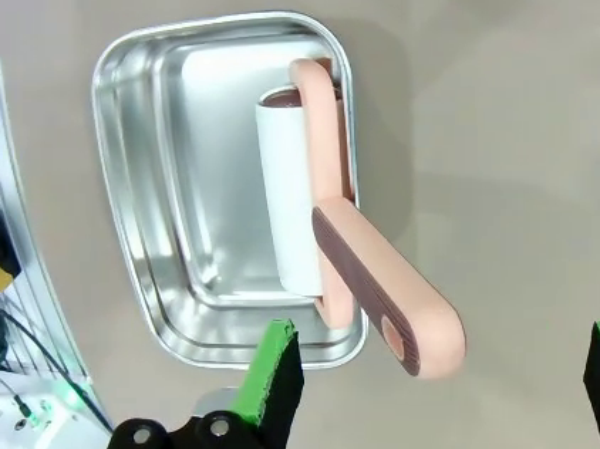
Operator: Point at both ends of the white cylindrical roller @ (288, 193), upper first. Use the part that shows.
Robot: (277, 88) and (304, 298)
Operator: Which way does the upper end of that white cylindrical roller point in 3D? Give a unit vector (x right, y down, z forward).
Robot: [-0.12, -0.91, -0.39]
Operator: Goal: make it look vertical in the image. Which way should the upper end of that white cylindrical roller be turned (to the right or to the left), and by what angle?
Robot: Turn it 7° to the right.
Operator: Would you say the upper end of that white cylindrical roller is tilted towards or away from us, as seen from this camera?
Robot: Towards us.
